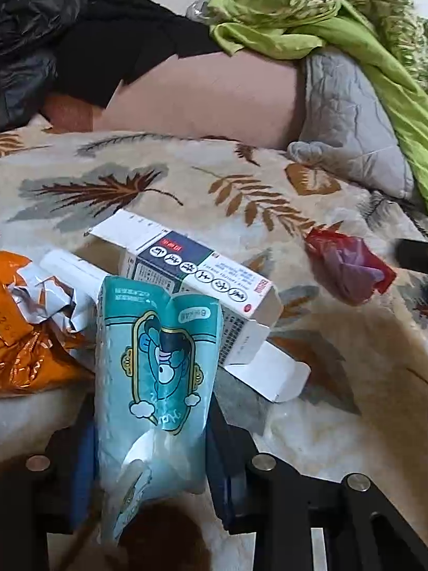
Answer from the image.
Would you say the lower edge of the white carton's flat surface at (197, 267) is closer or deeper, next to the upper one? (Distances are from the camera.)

closer

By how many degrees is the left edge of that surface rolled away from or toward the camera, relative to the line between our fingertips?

4 degrees toward

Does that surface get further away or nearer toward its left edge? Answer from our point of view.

nearer

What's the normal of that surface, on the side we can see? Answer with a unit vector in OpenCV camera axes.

x=0.21, y=-0.73, z=-0.65

